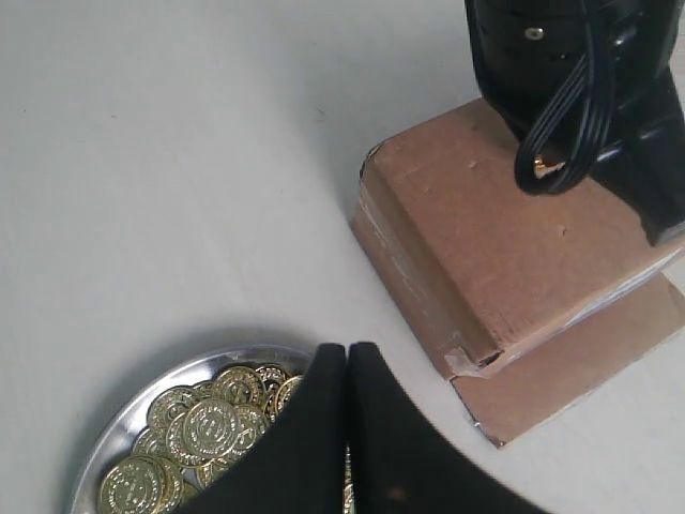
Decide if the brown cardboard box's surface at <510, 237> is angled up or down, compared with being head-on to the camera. Up.
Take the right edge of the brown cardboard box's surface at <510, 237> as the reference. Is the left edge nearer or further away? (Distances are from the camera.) Nearer.
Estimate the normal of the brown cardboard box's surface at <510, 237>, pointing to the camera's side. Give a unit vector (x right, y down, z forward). x=0.10, y=-0.37, z=-0.92
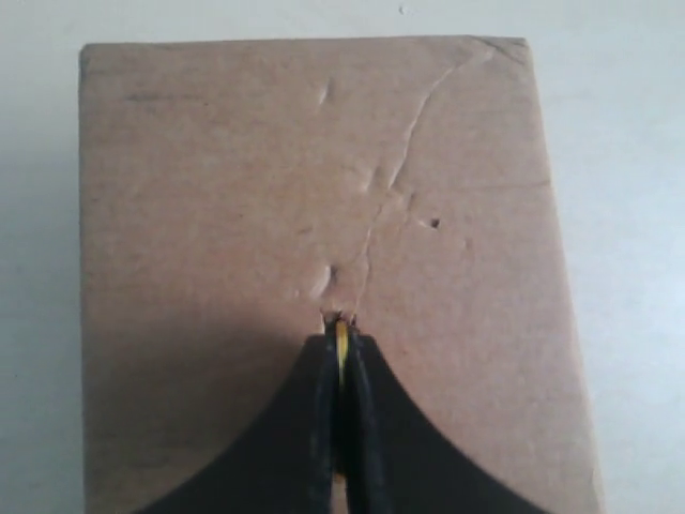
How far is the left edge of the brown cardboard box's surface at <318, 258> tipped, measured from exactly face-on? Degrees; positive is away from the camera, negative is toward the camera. -5
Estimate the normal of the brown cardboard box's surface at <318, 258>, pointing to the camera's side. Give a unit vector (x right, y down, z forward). x=0.13, y=-0.12, z=-0.98
